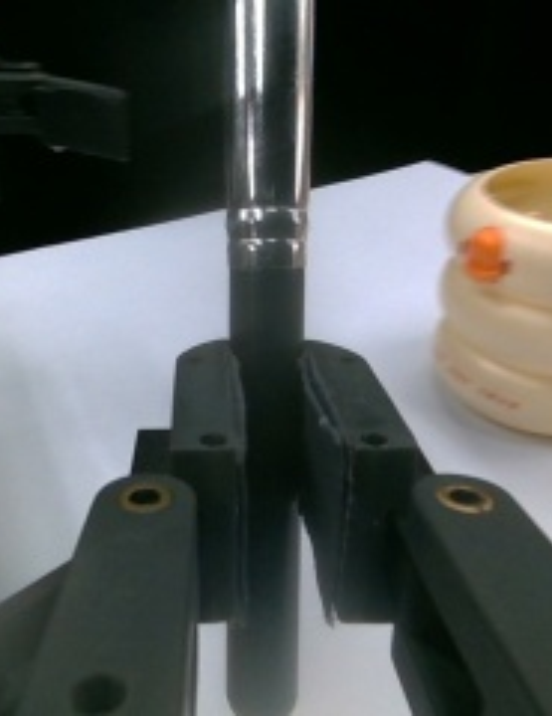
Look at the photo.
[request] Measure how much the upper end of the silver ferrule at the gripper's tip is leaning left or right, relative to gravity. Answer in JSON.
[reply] {"direction": "right", "degrees": 6}
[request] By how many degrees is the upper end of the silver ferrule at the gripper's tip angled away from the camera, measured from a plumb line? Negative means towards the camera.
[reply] 28
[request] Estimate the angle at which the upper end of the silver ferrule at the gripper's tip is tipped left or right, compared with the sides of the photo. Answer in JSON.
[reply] {"direction": "right", "degrees": 2}
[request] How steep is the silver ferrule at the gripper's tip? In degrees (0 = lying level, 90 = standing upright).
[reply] 61 degrees
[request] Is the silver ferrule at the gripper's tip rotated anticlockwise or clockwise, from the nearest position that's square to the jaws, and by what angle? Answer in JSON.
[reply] {"direction": "clockwise", "degrees": 2}
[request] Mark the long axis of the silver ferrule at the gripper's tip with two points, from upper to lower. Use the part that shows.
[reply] <276, 1> and <265, 270>
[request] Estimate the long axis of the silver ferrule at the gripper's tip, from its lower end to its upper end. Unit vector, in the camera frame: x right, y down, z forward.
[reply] x=0.05, y=-0.99, z=-0.10
